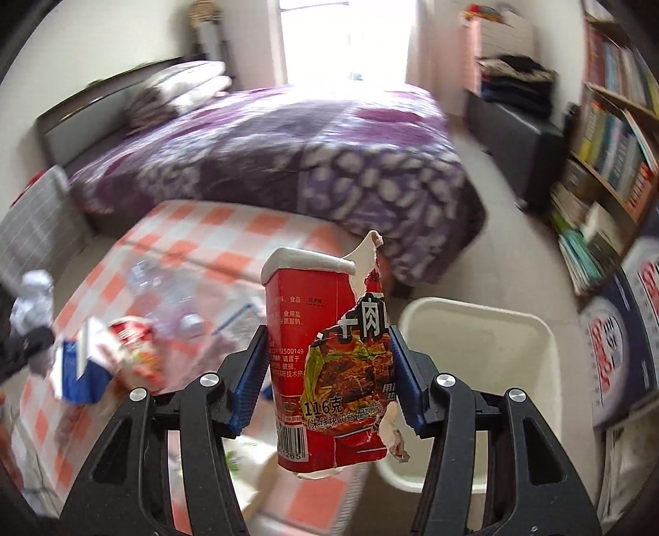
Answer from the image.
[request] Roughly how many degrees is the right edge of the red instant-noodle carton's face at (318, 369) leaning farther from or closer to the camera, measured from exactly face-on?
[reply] farther by 6°
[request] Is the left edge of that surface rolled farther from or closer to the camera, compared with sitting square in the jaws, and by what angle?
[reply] closer by 8°
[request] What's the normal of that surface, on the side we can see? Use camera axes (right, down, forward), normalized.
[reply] [0.14, -0.27, -0.95]
